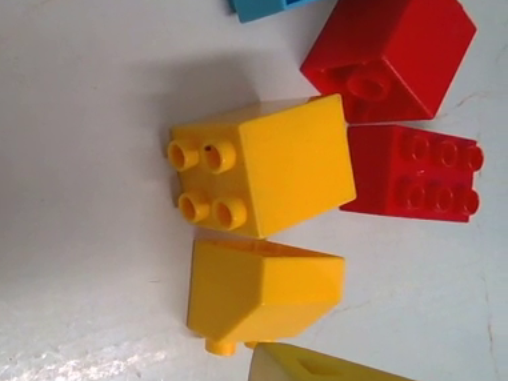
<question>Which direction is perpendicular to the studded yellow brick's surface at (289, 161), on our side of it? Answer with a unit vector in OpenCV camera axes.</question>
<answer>(0.66, 0.07, -0.74)</answer>
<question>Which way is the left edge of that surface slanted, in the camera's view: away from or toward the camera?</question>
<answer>Toward</answer>
